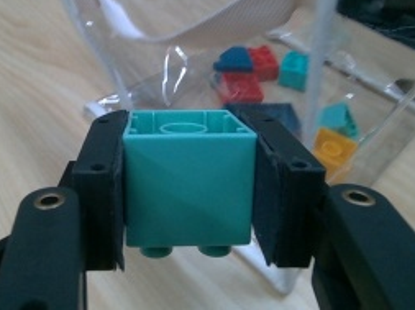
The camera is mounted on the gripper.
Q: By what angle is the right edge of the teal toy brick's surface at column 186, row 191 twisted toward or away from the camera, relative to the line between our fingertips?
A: toward by 1 degree
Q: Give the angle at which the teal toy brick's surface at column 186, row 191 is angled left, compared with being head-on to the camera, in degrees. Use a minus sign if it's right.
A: -5
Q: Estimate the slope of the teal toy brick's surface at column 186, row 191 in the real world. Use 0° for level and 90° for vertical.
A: 56 degrees
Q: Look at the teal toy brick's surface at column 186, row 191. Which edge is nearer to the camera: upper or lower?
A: upper
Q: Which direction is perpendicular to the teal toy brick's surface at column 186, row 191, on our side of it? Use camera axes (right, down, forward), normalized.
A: x=0.13, y=0.28, z=-0.95
